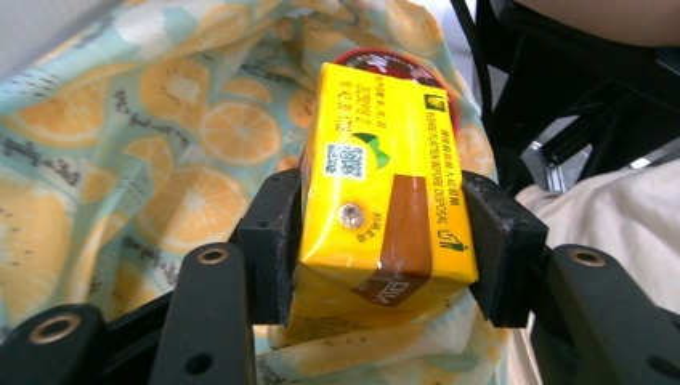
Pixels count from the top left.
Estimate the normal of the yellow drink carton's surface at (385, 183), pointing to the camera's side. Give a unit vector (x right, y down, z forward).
(0.22, -0.51, -0.83)
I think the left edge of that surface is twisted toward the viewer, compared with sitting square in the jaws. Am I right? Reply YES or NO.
YES
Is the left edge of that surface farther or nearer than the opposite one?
nearer
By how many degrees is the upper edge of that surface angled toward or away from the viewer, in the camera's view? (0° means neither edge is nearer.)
34° away
